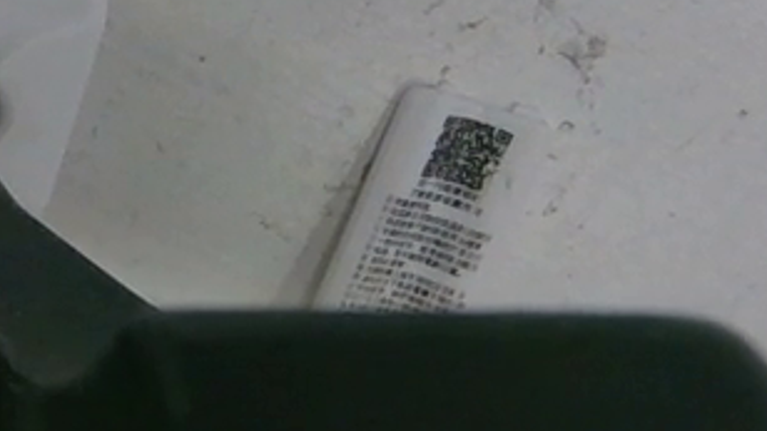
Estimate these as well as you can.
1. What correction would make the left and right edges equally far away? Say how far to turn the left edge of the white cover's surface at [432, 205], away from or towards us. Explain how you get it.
Normal (right, down, forward): (0.22, 0.42, -0.88)
Result: turn it away from us by 17°
